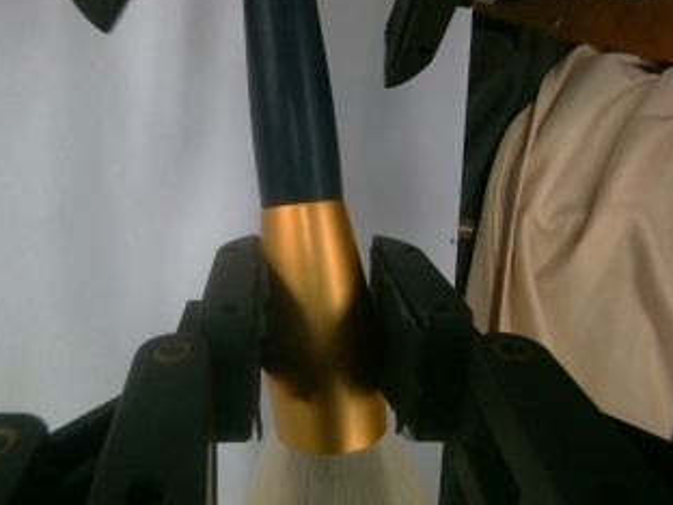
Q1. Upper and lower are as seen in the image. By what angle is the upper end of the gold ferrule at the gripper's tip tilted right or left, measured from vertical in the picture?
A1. Left by 8 deg.

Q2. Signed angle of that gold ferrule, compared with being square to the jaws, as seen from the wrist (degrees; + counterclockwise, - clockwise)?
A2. 8

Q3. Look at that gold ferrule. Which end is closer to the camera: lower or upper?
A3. Upper.

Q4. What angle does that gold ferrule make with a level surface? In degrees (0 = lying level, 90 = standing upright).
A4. 13 deg.

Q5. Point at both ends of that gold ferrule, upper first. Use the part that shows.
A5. 306,202 and 339,452

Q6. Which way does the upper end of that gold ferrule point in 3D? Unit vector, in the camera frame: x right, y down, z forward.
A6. [-0.12, -0.97, -0.19]

